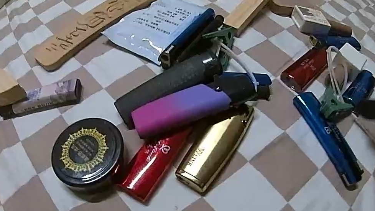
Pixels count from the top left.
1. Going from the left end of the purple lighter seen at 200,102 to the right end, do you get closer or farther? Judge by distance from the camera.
Farther.
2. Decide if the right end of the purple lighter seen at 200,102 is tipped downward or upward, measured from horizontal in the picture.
Upward.
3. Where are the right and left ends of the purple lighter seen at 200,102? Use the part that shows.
266,81 and 135,127
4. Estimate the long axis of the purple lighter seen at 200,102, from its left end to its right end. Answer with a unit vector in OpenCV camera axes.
(0.92, -0.35, 0.20)
